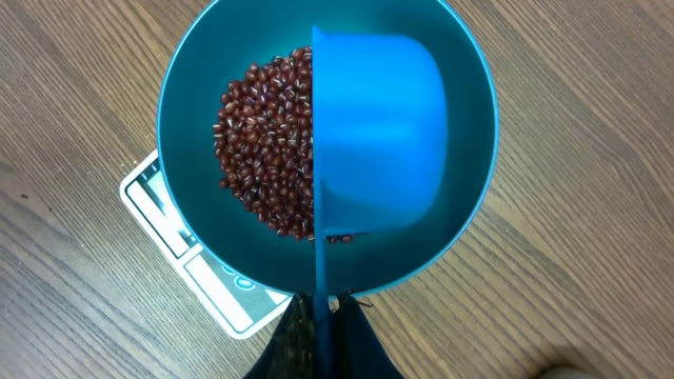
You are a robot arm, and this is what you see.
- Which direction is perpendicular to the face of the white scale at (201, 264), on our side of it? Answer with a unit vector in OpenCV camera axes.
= x=-0.11, y=0.08, z=-0.99
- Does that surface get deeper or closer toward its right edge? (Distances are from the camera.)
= closer
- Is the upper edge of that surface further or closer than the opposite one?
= closer
